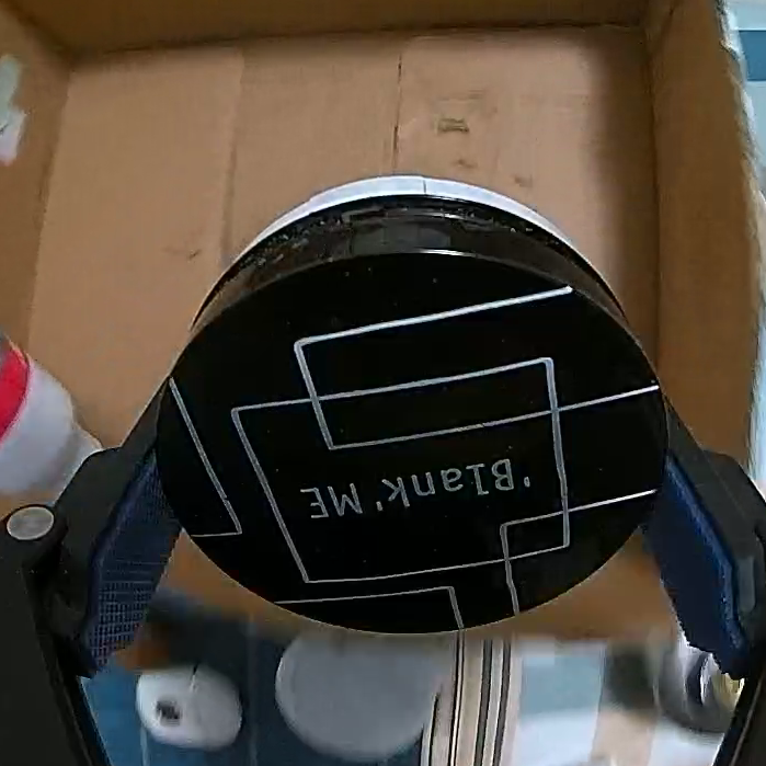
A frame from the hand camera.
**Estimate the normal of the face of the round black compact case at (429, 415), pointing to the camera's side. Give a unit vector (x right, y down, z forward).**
(-0.05, 0.50, -0.86)

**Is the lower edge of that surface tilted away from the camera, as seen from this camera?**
yes

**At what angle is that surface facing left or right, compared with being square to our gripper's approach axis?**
1 degree left

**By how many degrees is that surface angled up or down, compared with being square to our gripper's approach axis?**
1 degree down

